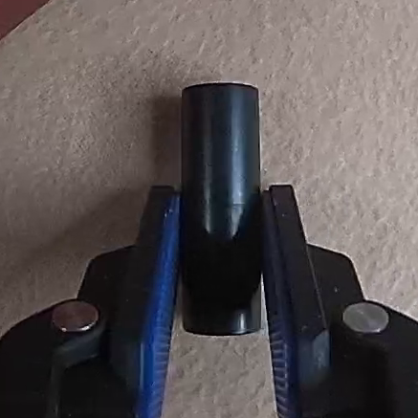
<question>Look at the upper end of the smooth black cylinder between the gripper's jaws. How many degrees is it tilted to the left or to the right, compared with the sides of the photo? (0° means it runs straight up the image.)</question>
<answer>1 deg left.</answer>
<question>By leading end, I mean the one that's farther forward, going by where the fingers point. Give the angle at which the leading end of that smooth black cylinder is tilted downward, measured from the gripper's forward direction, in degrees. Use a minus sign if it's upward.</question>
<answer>-57</answer>
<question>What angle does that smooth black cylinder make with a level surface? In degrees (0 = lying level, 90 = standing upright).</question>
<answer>1 deg.</answer>
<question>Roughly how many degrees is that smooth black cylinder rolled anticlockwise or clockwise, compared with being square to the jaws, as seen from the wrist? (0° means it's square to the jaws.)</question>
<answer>2 deg anticlockwise.</answer>
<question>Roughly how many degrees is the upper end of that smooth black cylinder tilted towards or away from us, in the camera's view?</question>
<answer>3 deg away.</answer>
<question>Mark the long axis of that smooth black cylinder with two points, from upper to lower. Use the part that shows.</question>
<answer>(216,82) and (221,336)</answer>
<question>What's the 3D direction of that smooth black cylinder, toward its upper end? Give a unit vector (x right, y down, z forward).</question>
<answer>x=-0.02, y=-1.00, z=0.05</answer>
